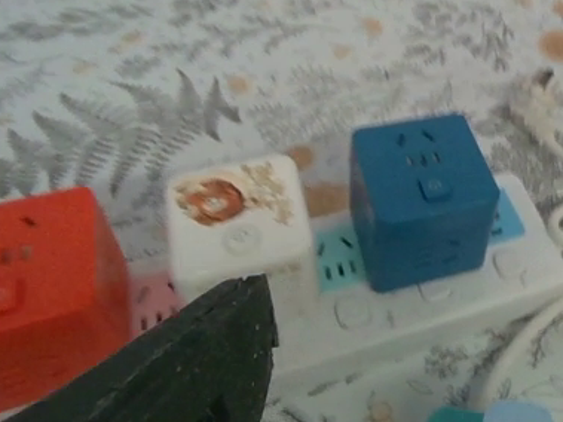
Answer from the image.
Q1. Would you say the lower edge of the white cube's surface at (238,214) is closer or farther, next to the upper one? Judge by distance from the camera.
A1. closer

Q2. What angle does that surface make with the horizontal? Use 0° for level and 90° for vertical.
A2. 2 degrees

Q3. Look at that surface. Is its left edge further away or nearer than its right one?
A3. further away

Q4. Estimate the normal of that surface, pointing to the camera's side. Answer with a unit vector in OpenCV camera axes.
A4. [-0.09, -0.56, -0.82]

